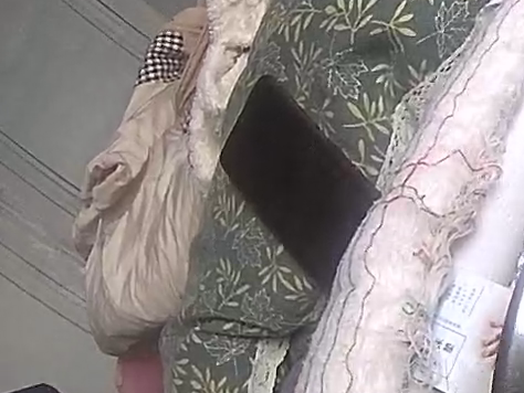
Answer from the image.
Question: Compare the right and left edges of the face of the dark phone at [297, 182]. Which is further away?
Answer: Left

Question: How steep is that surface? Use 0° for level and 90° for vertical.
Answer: 49 degrees

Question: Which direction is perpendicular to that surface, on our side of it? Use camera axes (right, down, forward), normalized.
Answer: [-0.71, 0.03, -0.70]

